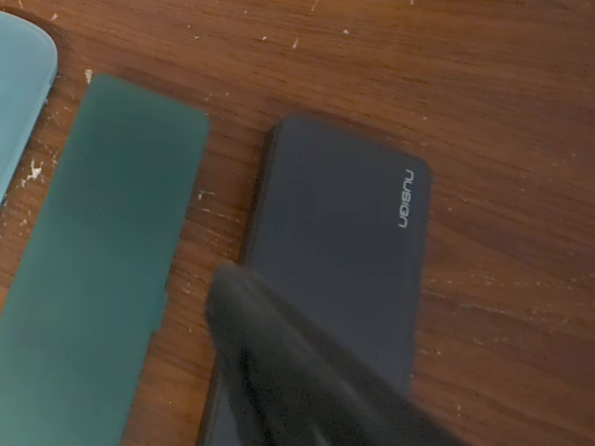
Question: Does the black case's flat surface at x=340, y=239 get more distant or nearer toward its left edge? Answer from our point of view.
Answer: Nearer.

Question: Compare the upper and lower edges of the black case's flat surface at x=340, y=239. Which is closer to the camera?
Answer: Lower.

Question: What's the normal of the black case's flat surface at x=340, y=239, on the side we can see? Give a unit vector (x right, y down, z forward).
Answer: [0.35, -0.16, -0.92]

